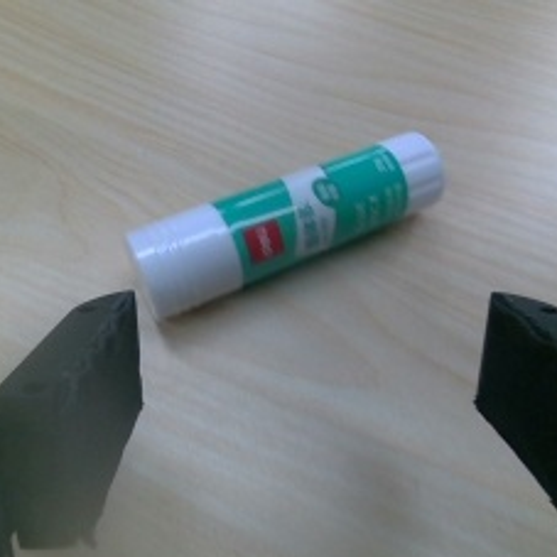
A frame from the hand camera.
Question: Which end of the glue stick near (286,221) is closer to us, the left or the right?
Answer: the left end

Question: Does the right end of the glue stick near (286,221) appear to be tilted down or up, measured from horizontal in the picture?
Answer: up

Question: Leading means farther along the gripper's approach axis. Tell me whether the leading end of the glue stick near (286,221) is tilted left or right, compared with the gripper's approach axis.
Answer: right

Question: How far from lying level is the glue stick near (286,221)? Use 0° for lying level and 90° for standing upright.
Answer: 1 degree

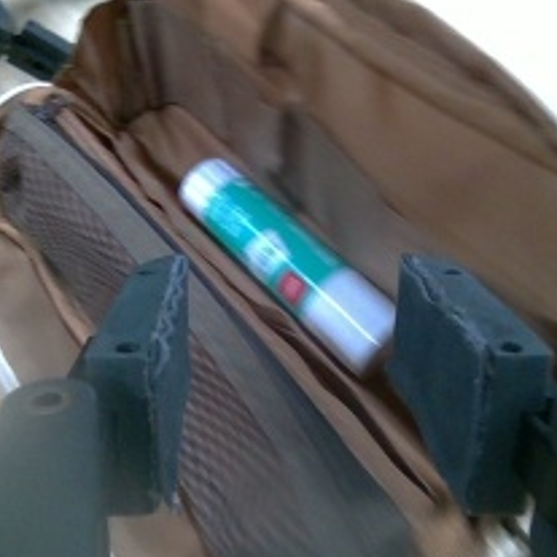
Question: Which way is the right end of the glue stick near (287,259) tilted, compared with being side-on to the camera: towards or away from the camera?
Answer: towards the camera

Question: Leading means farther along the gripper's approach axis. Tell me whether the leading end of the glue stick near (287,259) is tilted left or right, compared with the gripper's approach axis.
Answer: left

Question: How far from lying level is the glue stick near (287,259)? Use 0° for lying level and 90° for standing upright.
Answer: 1 degree

